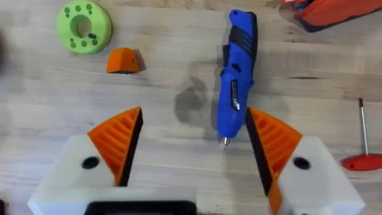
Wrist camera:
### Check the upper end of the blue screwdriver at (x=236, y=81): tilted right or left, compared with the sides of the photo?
Right

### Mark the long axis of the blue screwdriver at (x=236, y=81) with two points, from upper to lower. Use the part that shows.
(x=247, y=10) and (x=225, y=147)

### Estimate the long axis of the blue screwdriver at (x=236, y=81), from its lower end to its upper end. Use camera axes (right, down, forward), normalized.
[0.14, -0.98, -0.10]

